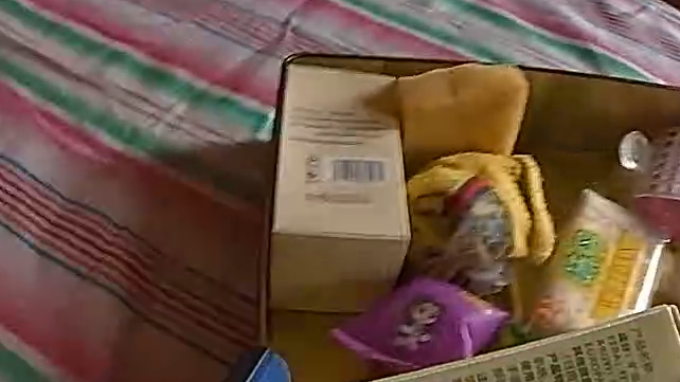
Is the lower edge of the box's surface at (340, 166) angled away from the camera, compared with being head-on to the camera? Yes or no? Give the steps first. Normal (right, down, forward): x=0.09, y=-0.66, z=-0.74
Result: No
